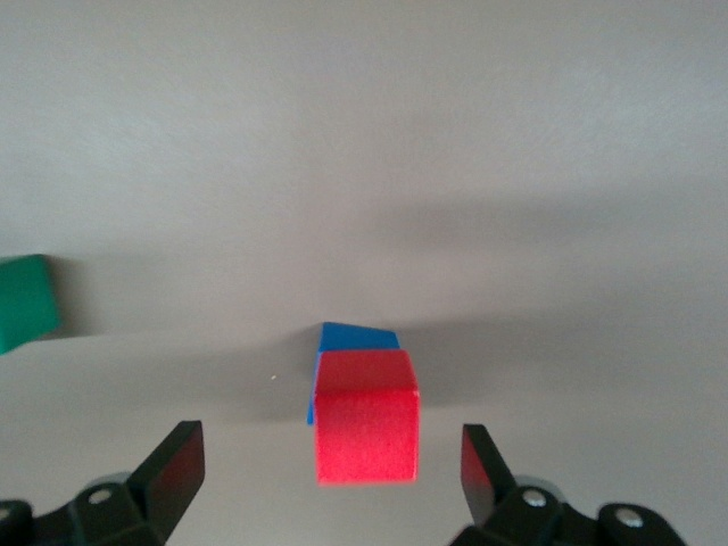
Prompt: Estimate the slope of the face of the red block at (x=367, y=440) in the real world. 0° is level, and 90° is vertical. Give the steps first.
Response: Normal (right, down, forward): (0.03, 0.19, -0.98)
Up: (0.02, 0.21, -0.98)
Result: 1°

